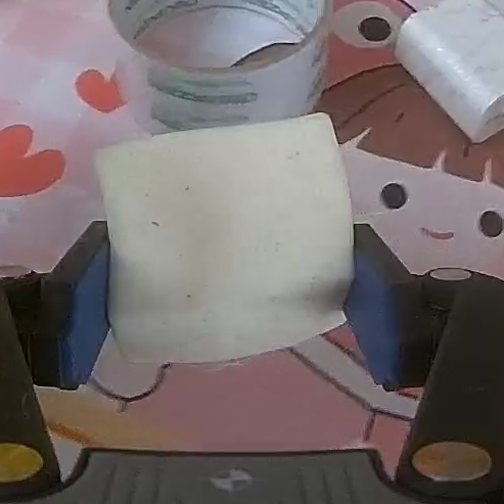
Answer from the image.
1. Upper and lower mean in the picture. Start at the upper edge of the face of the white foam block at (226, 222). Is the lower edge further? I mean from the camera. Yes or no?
no
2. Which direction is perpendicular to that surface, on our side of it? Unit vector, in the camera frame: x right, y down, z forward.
(0.01, -0.42, -0.91)
